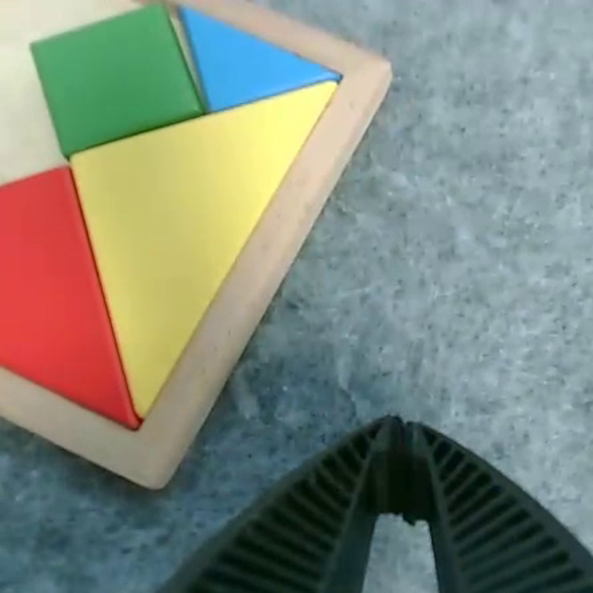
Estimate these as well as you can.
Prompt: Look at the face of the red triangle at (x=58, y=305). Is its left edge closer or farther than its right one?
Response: farther

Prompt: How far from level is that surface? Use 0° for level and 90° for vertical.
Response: 1 deg

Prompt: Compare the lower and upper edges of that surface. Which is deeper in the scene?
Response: upper

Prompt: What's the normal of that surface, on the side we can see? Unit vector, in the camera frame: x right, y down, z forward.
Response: [-0.19, -0.28, -0.94]

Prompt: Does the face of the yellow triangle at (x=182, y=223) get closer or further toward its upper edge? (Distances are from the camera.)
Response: further

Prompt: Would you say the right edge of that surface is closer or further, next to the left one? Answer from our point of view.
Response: closer

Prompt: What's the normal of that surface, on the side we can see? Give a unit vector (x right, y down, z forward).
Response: [-0.17, -0.27, -0.95]

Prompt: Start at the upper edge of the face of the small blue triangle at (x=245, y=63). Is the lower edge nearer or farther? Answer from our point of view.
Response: nearer

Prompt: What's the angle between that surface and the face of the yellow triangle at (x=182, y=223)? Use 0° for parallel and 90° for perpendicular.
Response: 2 deg

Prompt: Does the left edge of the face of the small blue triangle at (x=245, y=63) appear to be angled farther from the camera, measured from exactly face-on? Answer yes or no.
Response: yes

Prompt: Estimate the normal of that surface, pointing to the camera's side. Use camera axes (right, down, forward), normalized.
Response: [-0.17, -0.31, -0.94]

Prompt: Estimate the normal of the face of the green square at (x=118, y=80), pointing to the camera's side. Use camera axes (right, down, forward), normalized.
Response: [-0.19, -0.29, -0.94]

